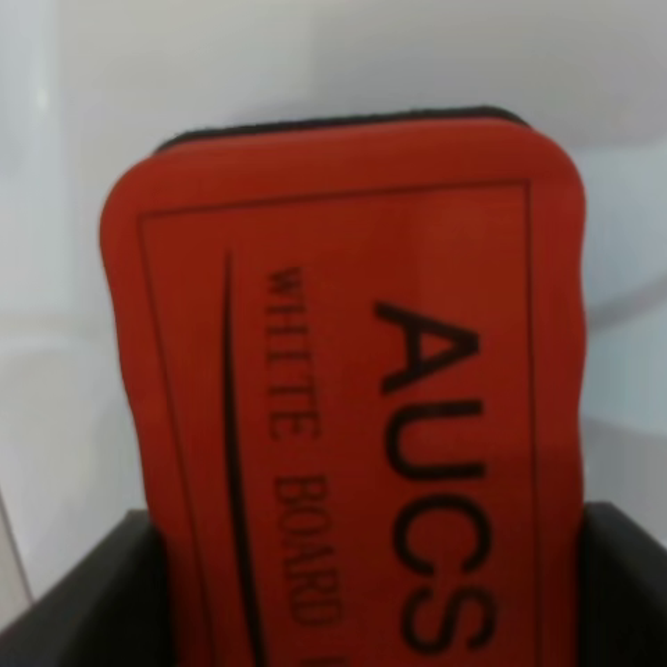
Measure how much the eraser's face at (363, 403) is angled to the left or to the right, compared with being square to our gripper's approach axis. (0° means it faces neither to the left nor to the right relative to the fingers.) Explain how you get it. Normal (right, down, forward): (0.00, 0.26, -0.97)
Fingers: (-0.01, -0.38, 0.92)
Result: 1 degree left.
